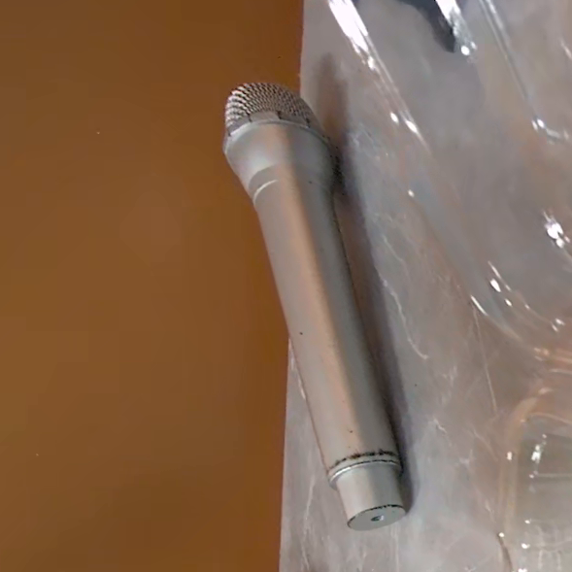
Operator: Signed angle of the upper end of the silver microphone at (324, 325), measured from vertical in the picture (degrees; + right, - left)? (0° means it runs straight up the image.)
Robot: -14
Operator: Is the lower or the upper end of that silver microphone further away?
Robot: Upper
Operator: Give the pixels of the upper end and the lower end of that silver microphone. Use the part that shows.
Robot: (264, 82) and (375, 528)
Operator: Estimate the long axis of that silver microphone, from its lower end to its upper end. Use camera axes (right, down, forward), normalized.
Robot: x=-0.12, y=-0.81, z=0.58
